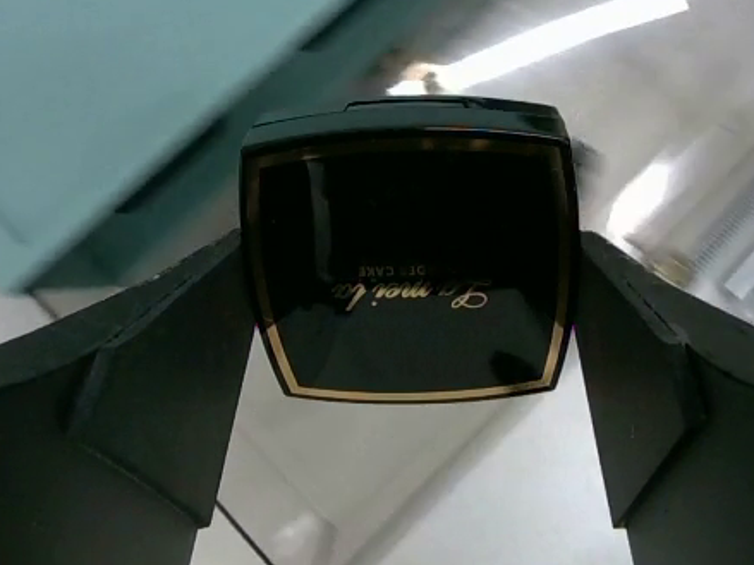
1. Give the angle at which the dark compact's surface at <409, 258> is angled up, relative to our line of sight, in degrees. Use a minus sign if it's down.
-27
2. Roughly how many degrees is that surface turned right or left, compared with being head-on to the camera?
3 degrees left
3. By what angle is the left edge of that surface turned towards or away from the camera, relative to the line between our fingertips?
1 degree towards the camera
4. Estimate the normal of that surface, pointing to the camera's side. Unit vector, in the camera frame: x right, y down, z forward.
x=-0.09, y=0.48, z=-0.87
